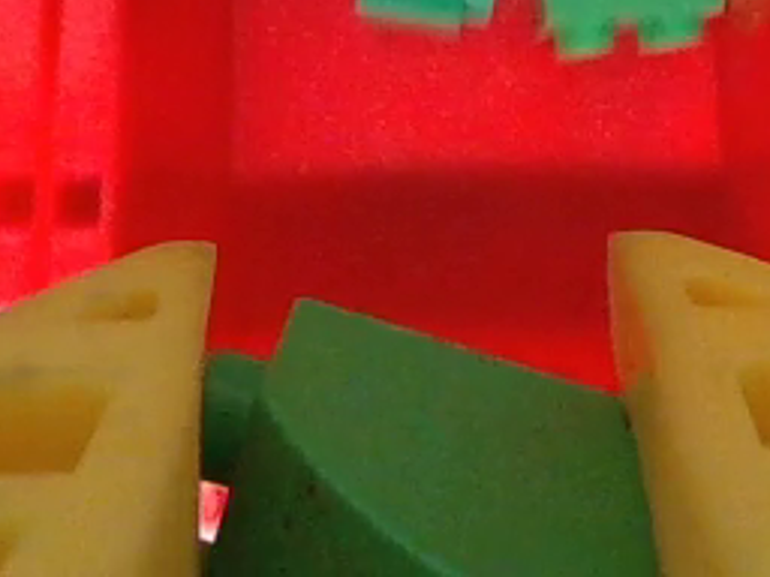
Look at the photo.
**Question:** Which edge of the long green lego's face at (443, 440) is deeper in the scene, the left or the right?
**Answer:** right

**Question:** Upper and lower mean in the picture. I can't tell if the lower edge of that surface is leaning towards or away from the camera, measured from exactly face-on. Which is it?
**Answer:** towards

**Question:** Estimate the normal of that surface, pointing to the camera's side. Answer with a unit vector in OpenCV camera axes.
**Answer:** [0.14, -0.87, -0.47]

